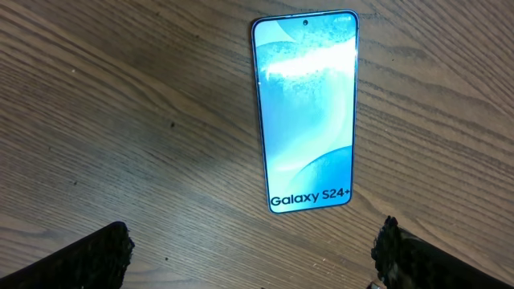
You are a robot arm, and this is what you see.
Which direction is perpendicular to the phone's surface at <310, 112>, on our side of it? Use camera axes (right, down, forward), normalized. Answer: (0.08, 0.36, -0.93)
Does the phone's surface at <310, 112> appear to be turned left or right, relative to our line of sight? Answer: Right.
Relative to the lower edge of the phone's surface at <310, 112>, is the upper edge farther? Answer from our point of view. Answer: No.
